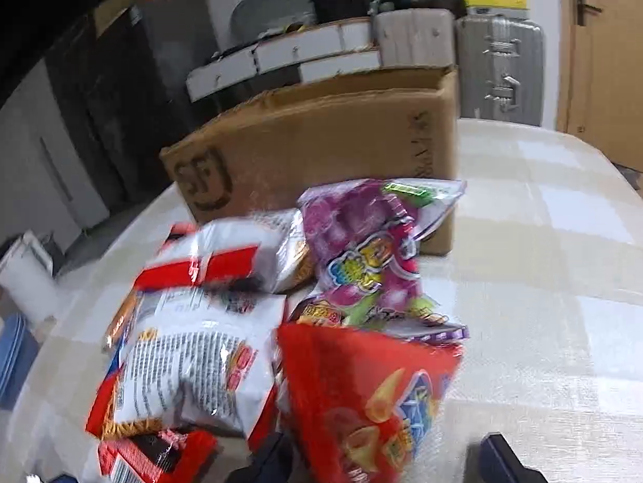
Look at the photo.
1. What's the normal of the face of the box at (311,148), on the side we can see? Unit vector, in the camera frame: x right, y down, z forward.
(-0.37, 0.61, -0.70)
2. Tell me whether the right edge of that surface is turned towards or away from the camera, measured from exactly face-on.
Towards the camera.
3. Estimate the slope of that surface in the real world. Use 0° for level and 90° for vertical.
89°.
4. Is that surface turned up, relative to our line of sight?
No.
